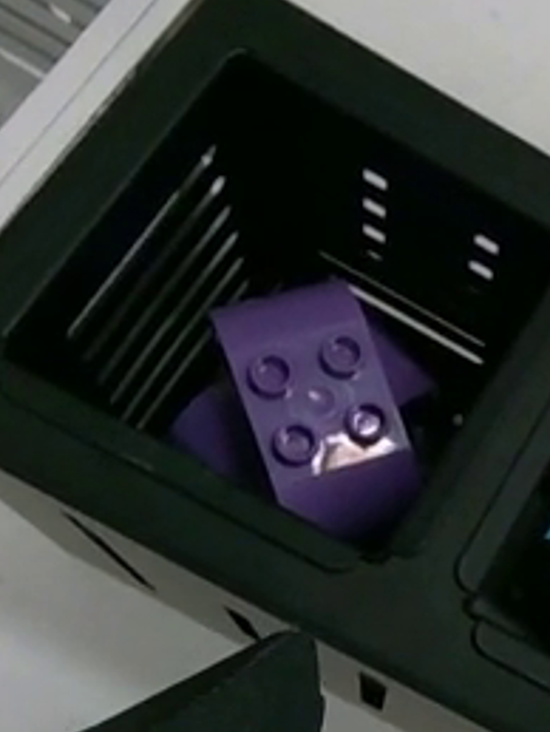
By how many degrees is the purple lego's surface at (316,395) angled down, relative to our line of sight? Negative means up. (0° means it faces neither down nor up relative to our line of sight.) -14
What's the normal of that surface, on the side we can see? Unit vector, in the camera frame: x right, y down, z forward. (-0.02, -0.26, -0.96)
